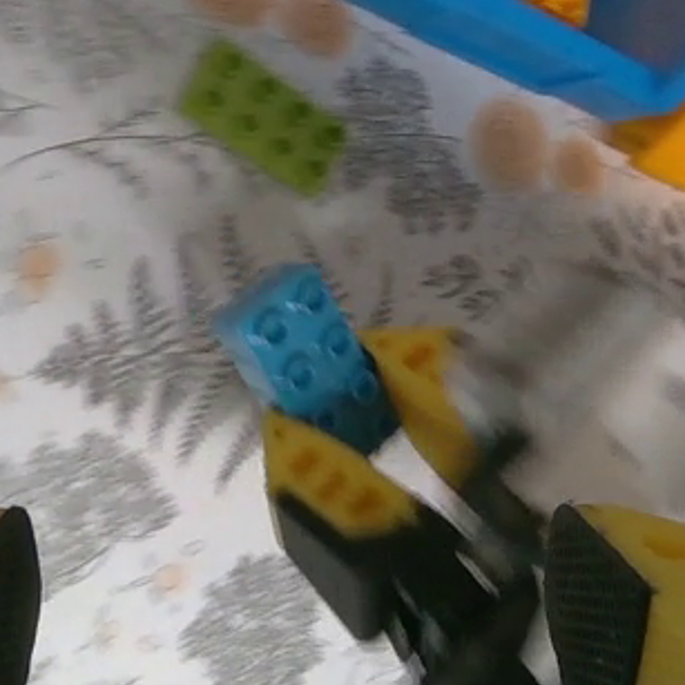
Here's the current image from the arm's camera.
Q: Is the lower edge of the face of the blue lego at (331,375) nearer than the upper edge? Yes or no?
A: No
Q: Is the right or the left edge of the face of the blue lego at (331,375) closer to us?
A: Left
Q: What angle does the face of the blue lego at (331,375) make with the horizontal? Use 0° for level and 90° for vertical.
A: 2°
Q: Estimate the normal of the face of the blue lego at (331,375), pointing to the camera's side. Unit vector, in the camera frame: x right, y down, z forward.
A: [0.52, 0.10, -0.85]
